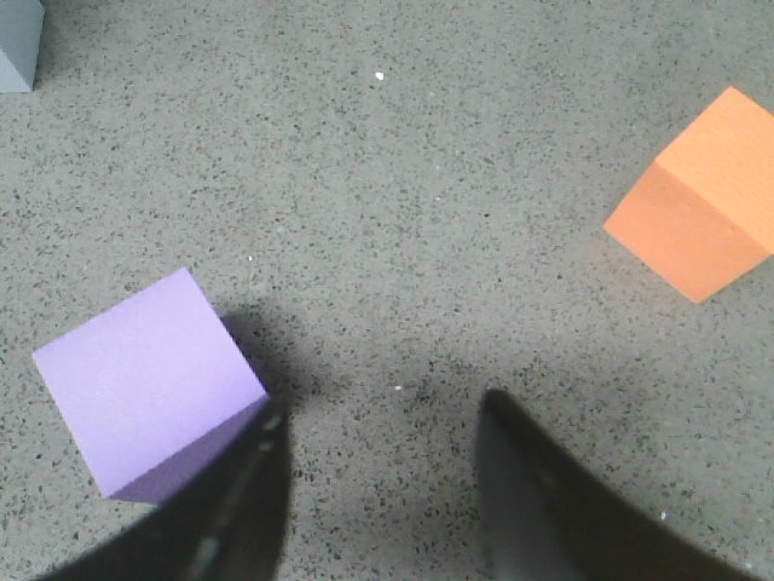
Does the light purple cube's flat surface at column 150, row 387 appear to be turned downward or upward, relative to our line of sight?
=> up
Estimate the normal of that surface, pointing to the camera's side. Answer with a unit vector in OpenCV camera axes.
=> (0.06, -0.34, -0.94)
